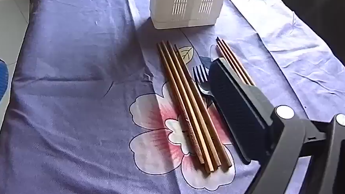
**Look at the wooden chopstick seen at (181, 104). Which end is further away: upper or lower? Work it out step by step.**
Ends: upper (157, 44); lower (202, 164)
Axis, lower to upper (right, down, forward): (-0.29, -0.79, 0.53)
Result: upper

